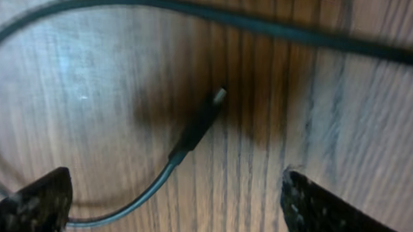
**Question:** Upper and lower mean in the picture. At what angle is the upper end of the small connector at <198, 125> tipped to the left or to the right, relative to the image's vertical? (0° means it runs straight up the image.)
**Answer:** right by 35°

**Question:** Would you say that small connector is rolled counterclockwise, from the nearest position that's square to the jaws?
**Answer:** no

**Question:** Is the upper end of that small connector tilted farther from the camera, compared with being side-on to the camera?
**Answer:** no

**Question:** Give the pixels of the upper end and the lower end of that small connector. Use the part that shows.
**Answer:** <224, 89> and <172, 163>

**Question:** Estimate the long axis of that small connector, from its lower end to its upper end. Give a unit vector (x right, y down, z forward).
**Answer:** (0.52, -0.75, -0.41)

